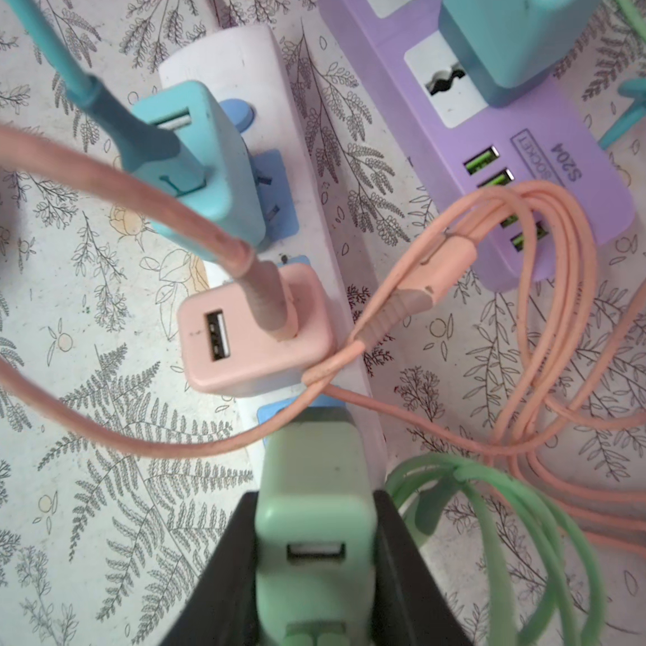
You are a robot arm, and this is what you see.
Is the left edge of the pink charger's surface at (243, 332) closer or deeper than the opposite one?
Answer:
deeper
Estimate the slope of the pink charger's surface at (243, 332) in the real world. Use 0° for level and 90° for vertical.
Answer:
6 degrees
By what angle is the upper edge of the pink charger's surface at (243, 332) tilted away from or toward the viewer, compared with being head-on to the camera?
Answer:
5 degrees away
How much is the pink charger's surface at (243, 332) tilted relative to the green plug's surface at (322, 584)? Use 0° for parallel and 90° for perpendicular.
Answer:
20 degrees
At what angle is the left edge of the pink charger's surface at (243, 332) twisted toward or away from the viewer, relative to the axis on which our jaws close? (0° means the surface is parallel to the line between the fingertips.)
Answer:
10 degrees away
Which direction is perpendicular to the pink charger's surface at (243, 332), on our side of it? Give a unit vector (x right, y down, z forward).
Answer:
(-0.15, -0.11, -0.98)
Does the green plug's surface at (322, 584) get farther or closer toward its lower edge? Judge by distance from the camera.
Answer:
farther
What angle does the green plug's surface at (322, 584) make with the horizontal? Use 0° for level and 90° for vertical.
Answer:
13 degrees
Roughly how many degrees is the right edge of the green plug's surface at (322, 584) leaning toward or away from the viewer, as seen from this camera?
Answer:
3 degrees away
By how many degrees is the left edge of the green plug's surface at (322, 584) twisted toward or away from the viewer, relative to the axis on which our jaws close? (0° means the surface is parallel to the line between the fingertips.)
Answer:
1 degree toward
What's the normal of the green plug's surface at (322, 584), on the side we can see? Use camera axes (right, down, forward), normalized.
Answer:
(0.04, 0.17, -0.98)
